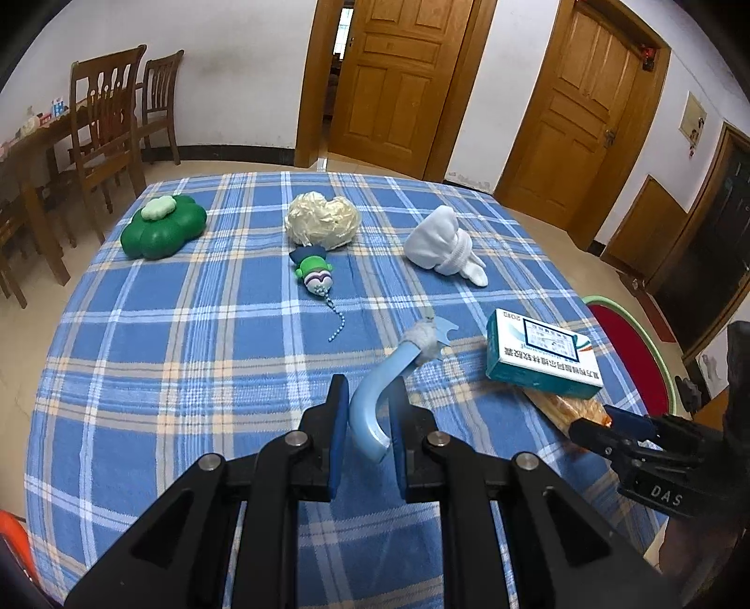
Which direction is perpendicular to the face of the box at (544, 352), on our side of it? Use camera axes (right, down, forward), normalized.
x=0.11, y=-0.69, z=-0.72
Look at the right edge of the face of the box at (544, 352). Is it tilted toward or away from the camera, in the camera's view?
away
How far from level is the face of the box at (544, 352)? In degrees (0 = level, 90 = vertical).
4°
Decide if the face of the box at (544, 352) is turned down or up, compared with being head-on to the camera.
up
